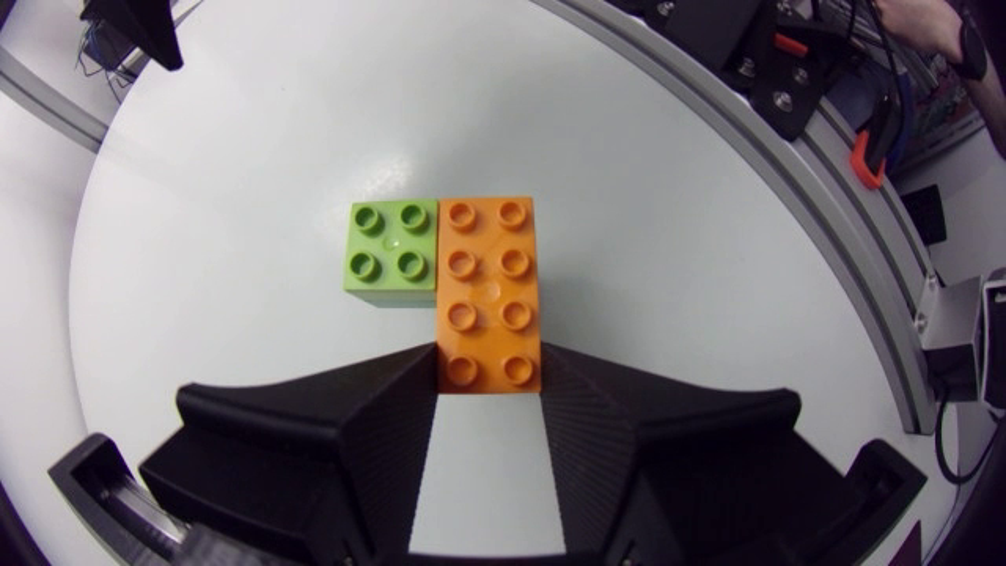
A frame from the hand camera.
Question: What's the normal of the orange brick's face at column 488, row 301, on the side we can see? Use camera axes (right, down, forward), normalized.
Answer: x=0.00, y=-0.21, z=-0.98

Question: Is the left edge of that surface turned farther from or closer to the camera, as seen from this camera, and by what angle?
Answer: Farther from the camera by 2 deg.

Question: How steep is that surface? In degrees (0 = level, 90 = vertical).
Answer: 7 deg.

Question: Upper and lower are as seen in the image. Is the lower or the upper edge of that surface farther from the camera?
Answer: The upper edge.

